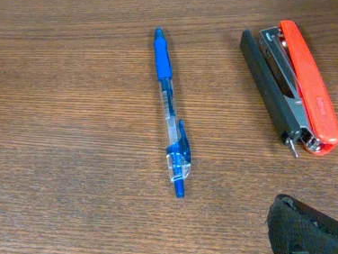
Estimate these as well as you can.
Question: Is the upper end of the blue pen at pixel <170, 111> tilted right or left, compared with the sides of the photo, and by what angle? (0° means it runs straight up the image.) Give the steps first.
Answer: Ends: upper <156, 27>; lower <184, 197>
Result: Left by 9 deg

